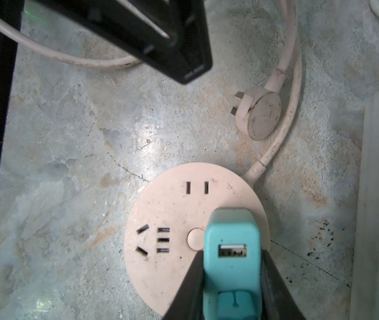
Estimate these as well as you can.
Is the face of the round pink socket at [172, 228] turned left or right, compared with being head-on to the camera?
Left
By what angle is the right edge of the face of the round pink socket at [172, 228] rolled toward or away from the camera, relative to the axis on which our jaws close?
1° toward
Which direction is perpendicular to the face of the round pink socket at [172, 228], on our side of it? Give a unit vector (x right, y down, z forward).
[-0.23, -0.09, -0.97]
